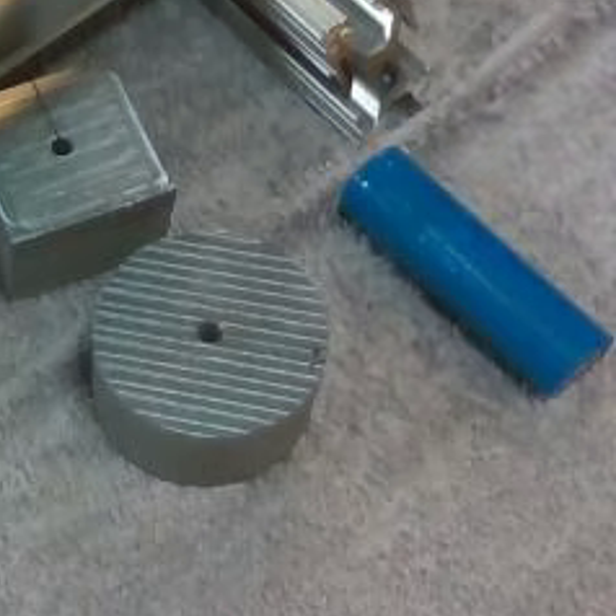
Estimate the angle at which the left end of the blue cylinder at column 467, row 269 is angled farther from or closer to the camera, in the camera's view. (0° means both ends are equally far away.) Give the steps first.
Ends: left column 359, row 168; right column 579, row 373
Axis, right to left (right, down, forward): x=-0.66, y=-0.70, z=0.28
Result: farther from the camera by 14°

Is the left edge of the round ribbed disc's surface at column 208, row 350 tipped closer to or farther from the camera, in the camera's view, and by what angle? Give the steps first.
Normal (right, down, forward): x=0.12, y=-0.45, z=-0.89
Result: closer to the camera by 4°

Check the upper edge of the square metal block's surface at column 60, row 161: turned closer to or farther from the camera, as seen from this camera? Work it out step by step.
Normal (right, down, forward): x=0.10, y=-0.43, z=-0.90
Result: farther from the camera

